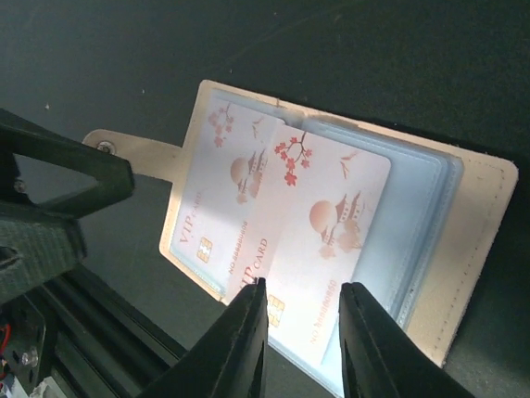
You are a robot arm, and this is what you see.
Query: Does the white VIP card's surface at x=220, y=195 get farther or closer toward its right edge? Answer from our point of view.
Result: Closer
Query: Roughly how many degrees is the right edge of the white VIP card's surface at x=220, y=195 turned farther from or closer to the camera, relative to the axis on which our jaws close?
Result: Closer by 37°
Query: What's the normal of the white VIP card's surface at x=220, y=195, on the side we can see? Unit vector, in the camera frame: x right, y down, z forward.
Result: [-0.67, -0.05, -0.74]
